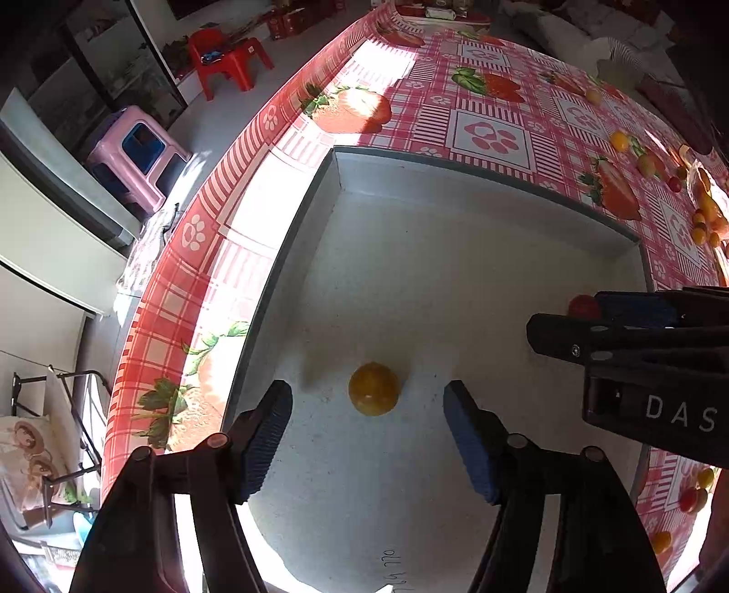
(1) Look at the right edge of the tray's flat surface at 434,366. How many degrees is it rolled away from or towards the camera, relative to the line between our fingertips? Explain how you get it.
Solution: Normal (right, down, forward): [-0.09, -0.36, -0.93]
Line between the fingertips: [1.00, 0.01, 0.00]
Result: towards by 5°
